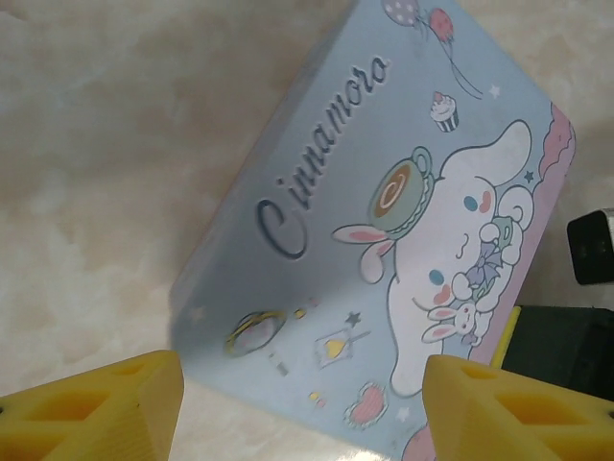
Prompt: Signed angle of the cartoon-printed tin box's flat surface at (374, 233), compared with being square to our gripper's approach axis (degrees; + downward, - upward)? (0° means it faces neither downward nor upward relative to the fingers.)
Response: -23

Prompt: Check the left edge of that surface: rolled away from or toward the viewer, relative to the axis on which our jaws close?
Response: Toward the viewer.

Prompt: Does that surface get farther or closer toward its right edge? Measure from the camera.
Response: Farther.

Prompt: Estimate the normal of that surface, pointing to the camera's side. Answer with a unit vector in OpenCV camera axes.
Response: (0.38, 0.04, -0.92)

